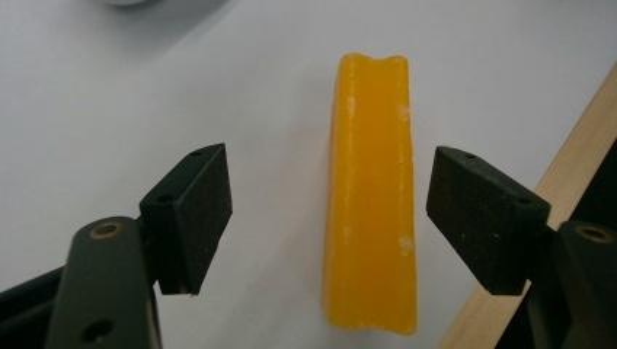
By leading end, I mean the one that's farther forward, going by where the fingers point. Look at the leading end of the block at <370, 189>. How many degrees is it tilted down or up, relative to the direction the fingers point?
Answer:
up by 55 deg
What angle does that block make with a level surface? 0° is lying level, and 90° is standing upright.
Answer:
1 deg
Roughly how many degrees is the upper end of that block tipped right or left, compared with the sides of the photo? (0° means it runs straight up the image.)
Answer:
right by 1 deg
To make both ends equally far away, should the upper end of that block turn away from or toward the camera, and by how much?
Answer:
turn it toward the camera by 19 deg
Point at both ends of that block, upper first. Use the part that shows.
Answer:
<372, 52> and <367, 331>
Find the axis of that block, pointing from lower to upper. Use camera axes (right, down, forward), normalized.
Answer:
x=0.08, y=-0.95, z=0.31
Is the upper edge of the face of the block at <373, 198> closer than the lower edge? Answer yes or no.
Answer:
no
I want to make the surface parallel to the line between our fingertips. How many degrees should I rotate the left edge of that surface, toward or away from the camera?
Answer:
0 deg
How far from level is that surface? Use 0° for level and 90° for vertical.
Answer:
2 deg
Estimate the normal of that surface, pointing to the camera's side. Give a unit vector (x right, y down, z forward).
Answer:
x=0.00, y=-0.31, z=-0.95
